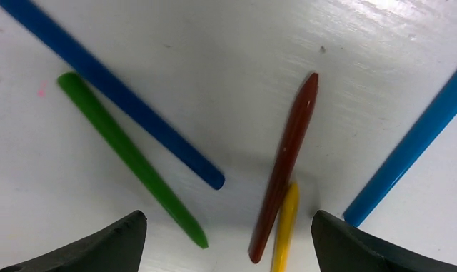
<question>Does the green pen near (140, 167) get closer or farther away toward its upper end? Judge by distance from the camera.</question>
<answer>closer</answer>
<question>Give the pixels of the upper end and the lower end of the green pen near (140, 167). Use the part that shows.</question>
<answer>(62, 74) and (208, 246)</answer>
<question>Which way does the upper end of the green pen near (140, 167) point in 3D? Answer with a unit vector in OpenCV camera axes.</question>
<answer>(-0.45, -0.78, -0.43)</answer>
